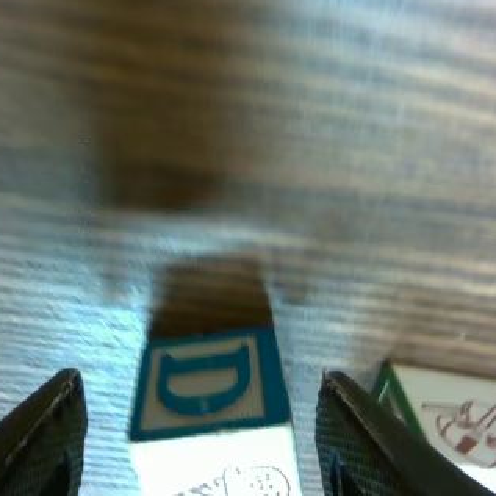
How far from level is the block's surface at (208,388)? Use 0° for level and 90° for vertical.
88°

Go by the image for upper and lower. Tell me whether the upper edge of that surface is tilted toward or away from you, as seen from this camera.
away

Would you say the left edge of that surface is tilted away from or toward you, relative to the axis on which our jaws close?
away

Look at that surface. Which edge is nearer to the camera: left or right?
right

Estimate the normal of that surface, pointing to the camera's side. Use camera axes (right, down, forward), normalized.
x=-0.14, y=-0.86, z=-0.49

